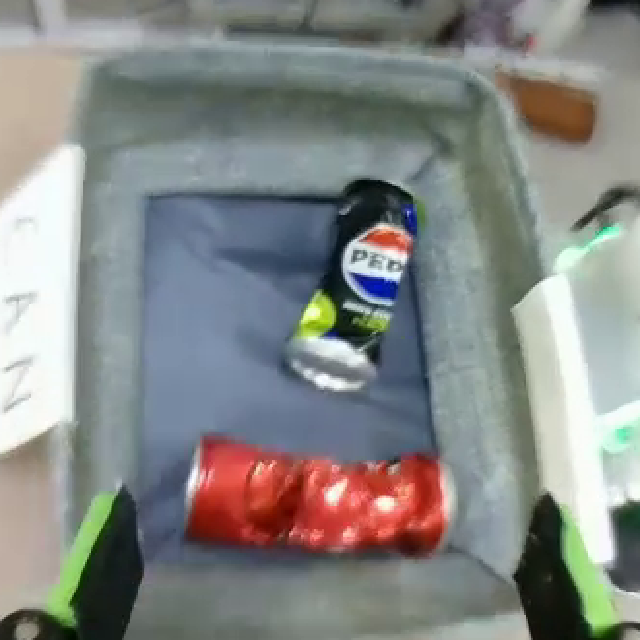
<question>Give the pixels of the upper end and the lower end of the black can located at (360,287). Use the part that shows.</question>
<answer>(392,184) and (327,390)</answer>
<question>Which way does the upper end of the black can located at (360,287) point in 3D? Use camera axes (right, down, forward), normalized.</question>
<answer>[0.30, -0.87, 0.40]</answer>
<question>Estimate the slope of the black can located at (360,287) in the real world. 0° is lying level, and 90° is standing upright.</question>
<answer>2°</answer>
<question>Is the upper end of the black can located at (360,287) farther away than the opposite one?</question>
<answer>Yep</answer>
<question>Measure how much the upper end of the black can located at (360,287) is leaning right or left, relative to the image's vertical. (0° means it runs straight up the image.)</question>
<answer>Right by 18°</answer>
